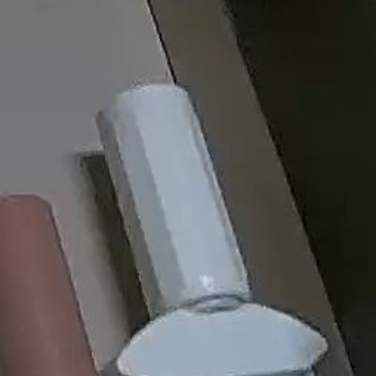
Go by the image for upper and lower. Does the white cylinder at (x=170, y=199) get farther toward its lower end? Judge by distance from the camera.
no

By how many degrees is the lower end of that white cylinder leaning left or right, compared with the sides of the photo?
15 deg right

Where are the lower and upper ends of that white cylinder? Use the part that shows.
(x=202, y=313) and (x=139, y=86)

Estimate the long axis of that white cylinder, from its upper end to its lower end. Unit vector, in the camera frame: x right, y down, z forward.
(0.25, 0.87, -0.42)

